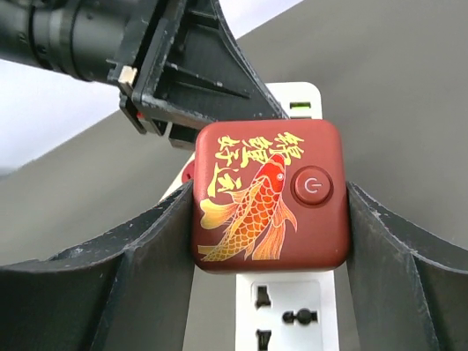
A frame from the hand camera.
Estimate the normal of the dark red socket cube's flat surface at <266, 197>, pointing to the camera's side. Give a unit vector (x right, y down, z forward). (-0.12, -0.25, -0.96)
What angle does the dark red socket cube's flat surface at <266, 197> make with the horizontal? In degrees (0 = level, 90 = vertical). 27°
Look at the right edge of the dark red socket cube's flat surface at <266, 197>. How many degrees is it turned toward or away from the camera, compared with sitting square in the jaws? 0°
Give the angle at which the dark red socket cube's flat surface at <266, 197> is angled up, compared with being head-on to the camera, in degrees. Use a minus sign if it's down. 11
